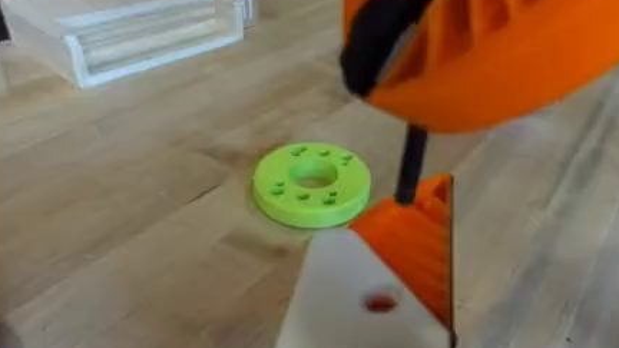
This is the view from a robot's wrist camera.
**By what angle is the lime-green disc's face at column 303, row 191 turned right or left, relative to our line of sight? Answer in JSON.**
{"direction": "none", "degrees": 0}

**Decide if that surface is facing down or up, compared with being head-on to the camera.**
Up

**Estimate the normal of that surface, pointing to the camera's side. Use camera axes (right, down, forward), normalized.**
(0.01, -0.78, -0.62)

